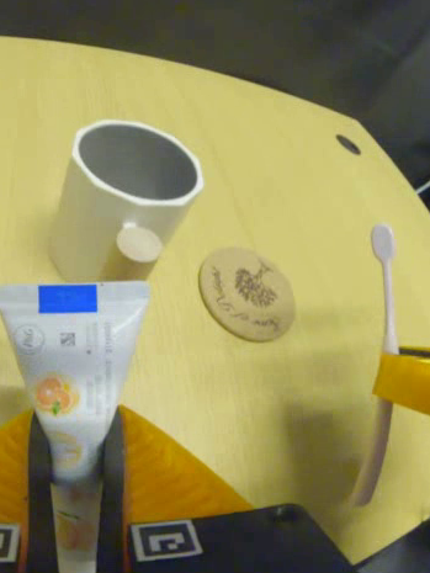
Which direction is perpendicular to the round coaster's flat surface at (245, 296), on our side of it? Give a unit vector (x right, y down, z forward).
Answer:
x=0.48, y=-0.49, z=-0.73
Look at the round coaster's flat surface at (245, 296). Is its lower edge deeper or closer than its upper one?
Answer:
Closer.
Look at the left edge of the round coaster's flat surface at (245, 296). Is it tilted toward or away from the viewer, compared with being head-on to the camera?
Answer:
Toward the viewer.
